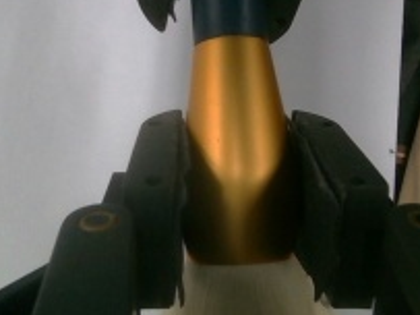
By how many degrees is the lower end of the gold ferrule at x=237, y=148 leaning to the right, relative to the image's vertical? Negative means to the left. 2
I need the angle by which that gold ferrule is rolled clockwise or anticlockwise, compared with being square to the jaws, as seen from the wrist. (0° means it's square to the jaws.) Anticlockwise by 2°.
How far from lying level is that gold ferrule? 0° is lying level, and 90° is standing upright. 8°.
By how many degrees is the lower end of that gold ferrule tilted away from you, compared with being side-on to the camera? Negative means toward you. 1
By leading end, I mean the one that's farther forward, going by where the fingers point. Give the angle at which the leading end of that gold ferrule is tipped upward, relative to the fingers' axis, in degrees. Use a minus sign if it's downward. 69
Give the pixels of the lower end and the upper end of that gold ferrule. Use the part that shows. x=241, y=264 and x=232, y=36
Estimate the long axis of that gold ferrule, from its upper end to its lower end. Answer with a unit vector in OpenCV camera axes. (0.04, 1.00, 0.03)
